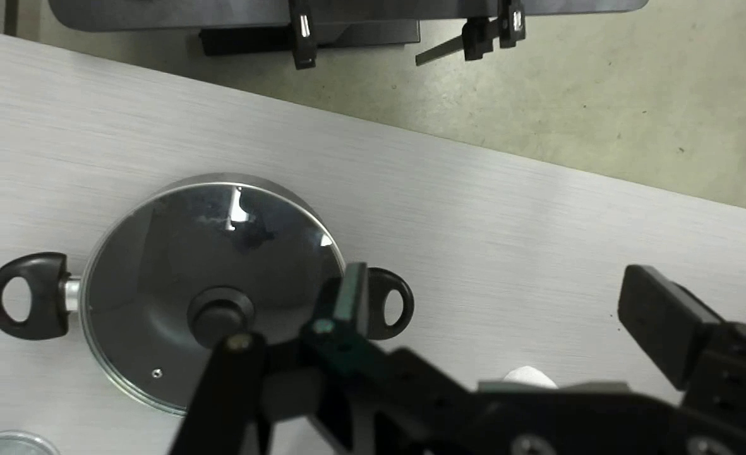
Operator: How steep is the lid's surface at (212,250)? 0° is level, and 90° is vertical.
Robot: 8°
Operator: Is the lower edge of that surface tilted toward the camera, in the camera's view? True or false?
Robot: False
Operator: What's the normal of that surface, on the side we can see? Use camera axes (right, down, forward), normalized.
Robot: x=0.06, y=0.17, z=-0.98
